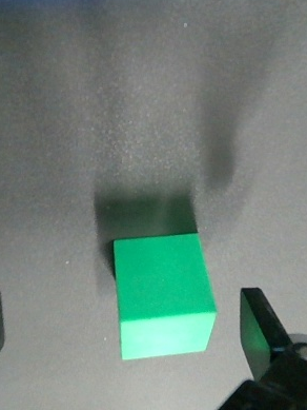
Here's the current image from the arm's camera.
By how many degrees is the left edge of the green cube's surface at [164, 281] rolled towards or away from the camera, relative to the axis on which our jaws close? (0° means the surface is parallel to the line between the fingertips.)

2° towards the camera

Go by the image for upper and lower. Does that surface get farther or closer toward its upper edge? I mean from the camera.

Farther

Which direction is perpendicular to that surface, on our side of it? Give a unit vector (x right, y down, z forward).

[0.02, -0.59, -0.80]

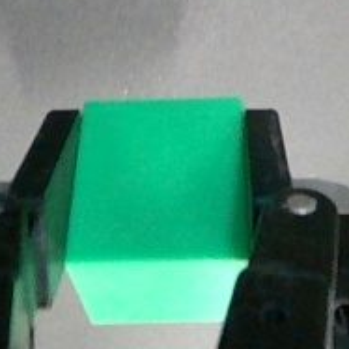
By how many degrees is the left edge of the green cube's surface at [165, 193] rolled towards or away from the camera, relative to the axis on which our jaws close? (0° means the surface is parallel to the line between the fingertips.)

3° away from the camera

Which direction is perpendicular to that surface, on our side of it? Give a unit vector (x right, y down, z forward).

[-0.11, -0.48, -0.87]

